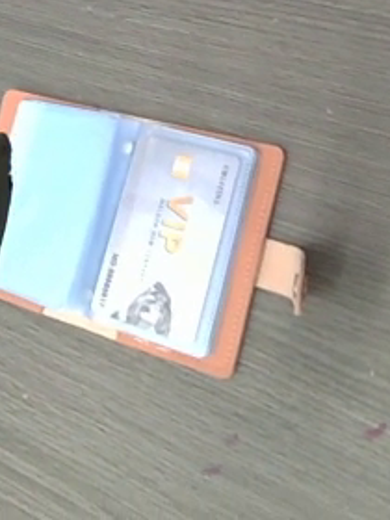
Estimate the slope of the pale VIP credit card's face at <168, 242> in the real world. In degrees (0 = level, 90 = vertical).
1°
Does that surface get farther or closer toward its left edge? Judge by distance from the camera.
Farther
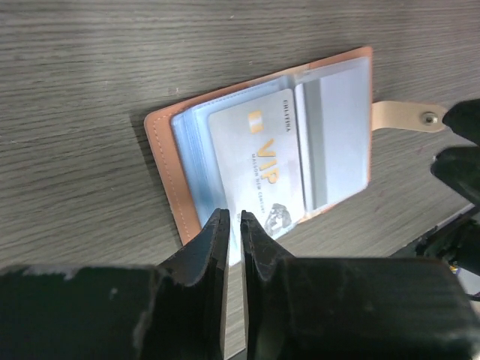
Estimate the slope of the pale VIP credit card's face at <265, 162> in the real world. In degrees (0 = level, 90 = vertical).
2°
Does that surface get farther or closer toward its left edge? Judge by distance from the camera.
Closer
